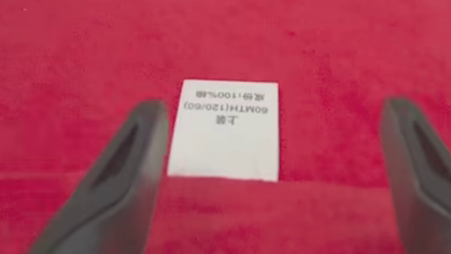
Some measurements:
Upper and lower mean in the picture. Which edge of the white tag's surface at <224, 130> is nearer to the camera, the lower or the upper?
The lower edge
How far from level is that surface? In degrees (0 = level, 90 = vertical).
4°
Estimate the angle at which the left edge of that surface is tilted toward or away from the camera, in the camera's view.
Away from the camera by 3°
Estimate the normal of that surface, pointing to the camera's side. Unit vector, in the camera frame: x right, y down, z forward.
x=-0.04, y=-0.62, z=-0.78
